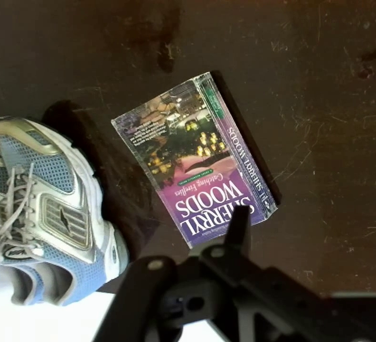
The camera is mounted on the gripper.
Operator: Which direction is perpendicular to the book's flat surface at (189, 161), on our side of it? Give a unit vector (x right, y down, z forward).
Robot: [-0.33, 0.33, -0.88]
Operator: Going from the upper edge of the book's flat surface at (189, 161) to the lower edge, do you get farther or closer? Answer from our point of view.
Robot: farther
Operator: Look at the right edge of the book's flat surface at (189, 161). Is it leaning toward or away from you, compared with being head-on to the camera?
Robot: toward
